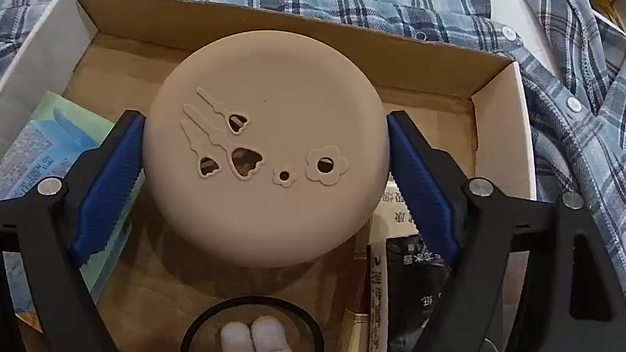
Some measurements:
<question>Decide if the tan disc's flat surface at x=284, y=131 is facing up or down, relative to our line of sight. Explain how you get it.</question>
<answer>Normal (right, down, forward): x=0.09, y=-0.12, z=-0.99
Result: Up</answer>
